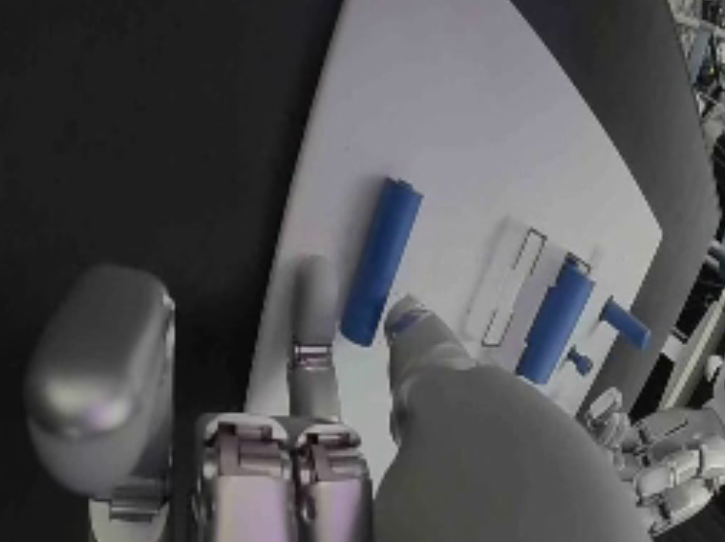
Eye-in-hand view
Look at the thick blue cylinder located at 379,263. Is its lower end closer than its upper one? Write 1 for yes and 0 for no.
0
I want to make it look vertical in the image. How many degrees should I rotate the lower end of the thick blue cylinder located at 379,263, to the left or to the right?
turn it right by 19 degrees
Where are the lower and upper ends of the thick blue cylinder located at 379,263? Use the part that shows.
353,340 and 406,185
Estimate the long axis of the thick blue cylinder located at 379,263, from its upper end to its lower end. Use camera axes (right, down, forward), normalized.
[-0.37, 0.90, 0.24]
